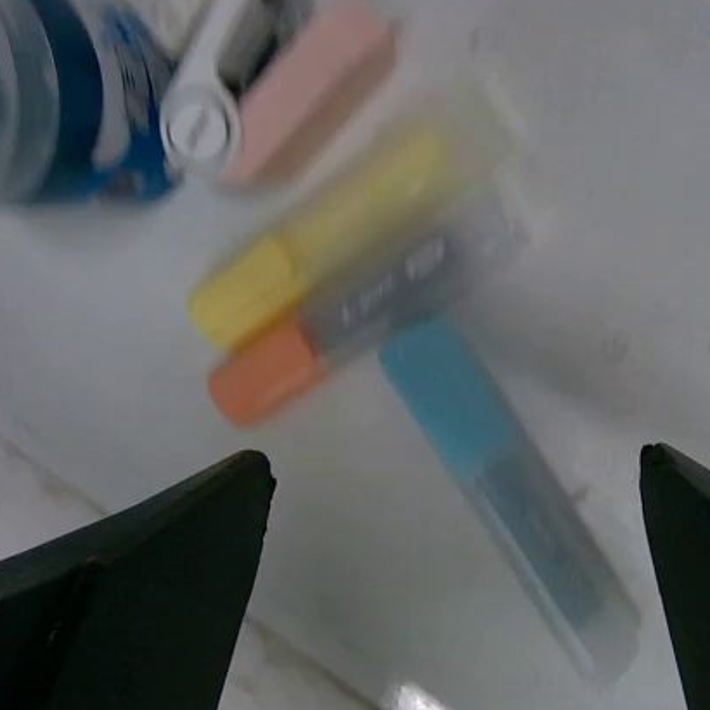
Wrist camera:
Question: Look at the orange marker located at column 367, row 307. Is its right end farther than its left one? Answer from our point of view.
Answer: Nope.

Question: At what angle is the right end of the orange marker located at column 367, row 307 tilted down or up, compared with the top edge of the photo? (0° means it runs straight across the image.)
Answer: 33 degrees up.

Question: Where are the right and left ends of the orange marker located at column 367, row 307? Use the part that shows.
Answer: column 512, row 212 and column 217, row 406

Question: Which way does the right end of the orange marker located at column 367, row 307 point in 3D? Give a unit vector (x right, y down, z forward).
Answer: (0.76, -0.50, -0.41)

